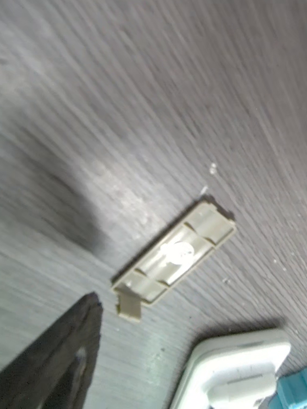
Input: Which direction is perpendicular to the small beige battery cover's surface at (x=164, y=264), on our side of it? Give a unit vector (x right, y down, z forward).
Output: x=0.09, y=0.65, z=-0.76
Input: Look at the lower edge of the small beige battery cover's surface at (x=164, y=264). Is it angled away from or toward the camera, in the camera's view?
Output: Away from the camera.
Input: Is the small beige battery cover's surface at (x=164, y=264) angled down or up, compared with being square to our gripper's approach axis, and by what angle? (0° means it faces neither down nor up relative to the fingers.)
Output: 6° down.
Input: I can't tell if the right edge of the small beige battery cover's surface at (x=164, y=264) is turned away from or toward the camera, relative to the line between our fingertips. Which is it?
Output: Away from the camera.
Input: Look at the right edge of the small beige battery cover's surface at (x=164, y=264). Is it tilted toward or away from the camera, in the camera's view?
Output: Away from the camera.
